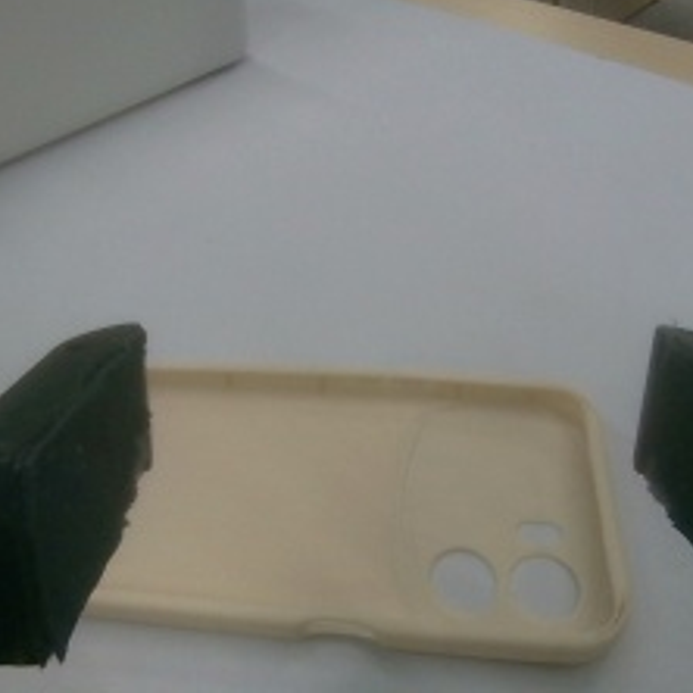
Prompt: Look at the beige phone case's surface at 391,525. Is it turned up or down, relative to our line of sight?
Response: up

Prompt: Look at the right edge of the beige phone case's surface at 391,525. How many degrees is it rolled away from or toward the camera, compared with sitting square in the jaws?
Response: toward the camera by 5 degrees

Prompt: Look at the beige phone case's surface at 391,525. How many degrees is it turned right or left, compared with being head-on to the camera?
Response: left by 1 degree

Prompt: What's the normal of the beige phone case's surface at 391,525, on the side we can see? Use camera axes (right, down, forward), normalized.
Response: [-0.07, -0.68, -0.73]

